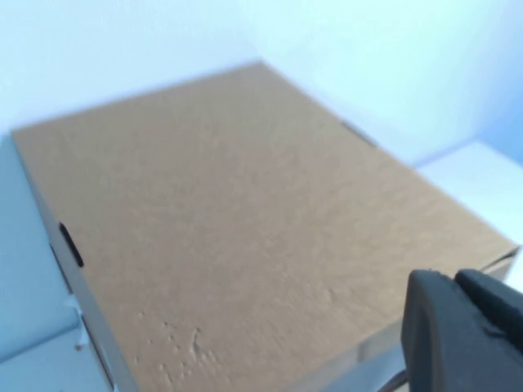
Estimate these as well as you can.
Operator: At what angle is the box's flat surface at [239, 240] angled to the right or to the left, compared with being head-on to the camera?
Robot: 0°
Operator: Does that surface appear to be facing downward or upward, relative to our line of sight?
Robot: up
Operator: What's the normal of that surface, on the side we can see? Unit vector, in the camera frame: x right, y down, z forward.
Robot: x=0.03, y=-0.74, z=-0.67
